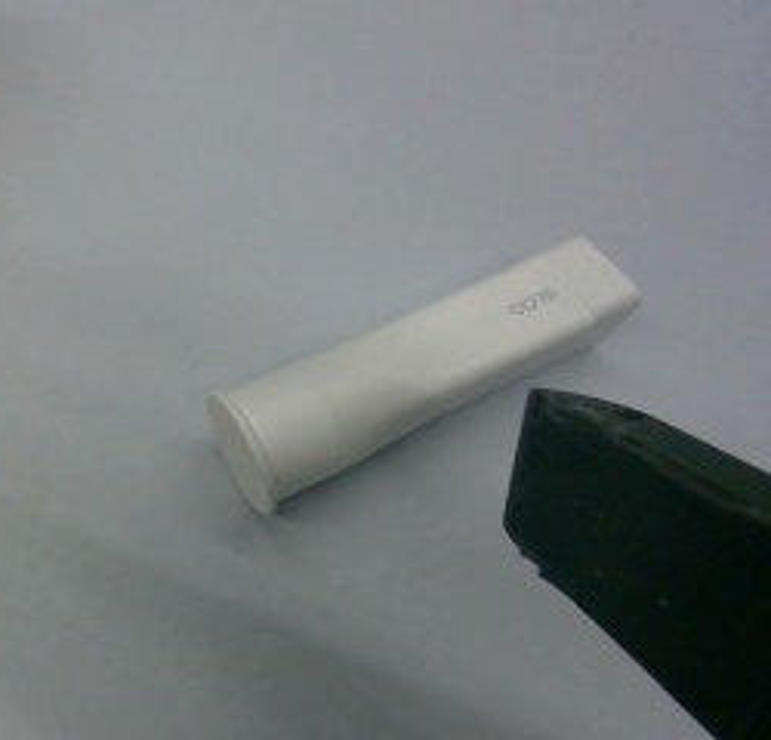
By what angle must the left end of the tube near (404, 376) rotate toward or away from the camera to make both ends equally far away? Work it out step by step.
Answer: Ends: left (224, 462); right (625, 270)
Axis, right to left (right, down, forward): x=-0.80, y=0.41, z=-0.43
Result: Turn it away from the camera by 29°.
